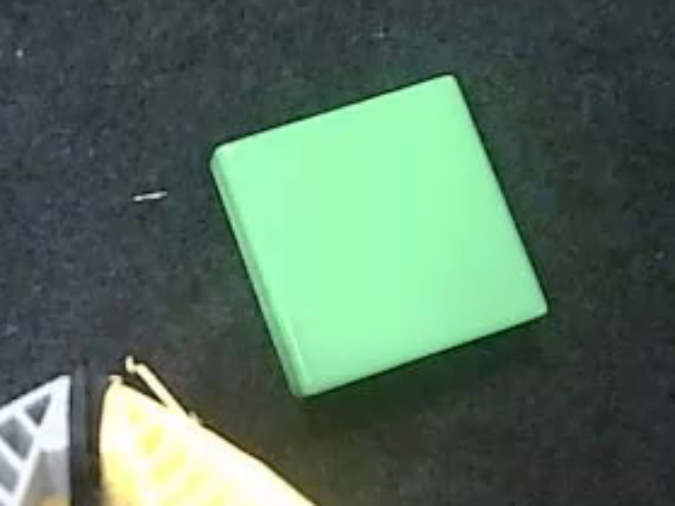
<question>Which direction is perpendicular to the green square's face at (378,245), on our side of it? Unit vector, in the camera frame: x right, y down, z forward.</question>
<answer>(0.20, -0.15, -0.97)</answer>
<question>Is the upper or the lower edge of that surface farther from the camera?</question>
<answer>Upper.</answer>
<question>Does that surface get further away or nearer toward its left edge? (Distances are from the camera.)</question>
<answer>Nearer.</answer>
